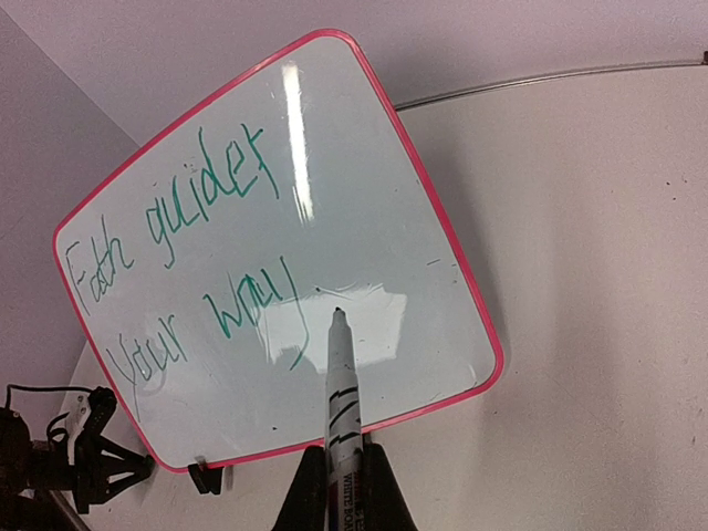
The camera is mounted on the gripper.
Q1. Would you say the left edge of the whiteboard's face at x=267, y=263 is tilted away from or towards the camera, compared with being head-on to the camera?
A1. away

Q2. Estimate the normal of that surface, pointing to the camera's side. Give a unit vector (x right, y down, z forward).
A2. x=-0.18, y=0.18, z=-0.97

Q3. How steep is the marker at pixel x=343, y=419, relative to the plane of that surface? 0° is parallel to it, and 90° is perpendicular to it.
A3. 66 degrees

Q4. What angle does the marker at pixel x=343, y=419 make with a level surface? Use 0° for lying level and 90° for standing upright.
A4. 19 degrees

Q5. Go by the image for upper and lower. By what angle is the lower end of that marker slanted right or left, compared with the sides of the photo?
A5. right by 2 degrees

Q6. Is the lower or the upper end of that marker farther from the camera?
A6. upper

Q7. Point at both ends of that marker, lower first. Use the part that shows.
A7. x=346, y=530 and x=340, y=308

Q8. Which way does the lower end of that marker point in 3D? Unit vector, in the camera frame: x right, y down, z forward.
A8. x=0.04, y=0.51, z=-0.86

